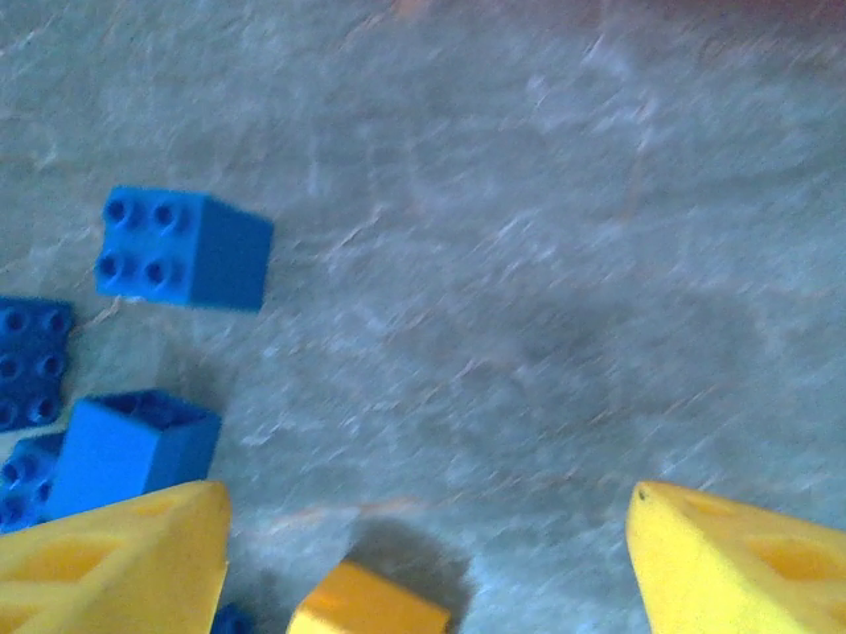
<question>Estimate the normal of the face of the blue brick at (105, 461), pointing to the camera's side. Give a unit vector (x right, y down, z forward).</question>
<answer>(-0.25, -0.03, -0.97)</answer>
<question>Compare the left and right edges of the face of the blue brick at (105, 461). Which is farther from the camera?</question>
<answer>the left edge</answer>
